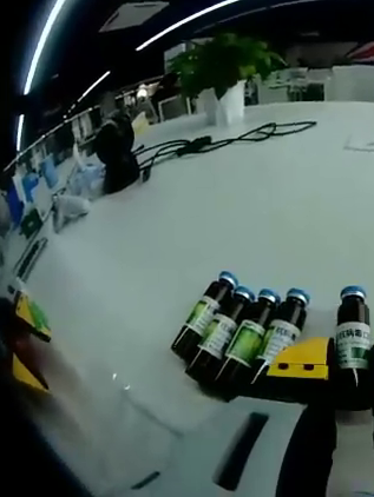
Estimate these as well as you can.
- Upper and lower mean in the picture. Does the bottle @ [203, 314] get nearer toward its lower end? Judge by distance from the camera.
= Yes.
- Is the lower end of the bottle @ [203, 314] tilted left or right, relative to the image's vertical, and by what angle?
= Left by 33 degrees.
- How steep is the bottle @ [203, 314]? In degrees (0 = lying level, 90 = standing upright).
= 0 degrees.
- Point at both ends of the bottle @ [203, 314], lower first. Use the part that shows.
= [178, 355] and [231, 273]
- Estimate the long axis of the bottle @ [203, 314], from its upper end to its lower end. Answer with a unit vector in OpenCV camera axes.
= x=-0.64, y=0.63, z=-0.44
